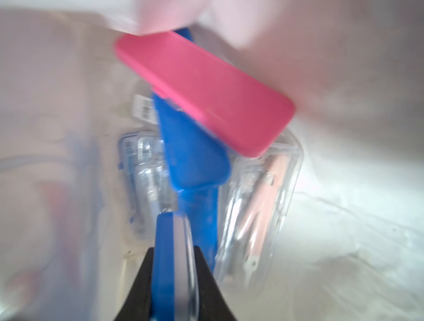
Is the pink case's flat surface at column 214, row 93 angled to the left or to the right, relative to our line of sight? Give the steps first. Normal (right, down, forward): [0.14, -0.14, -0.98]
Result: right
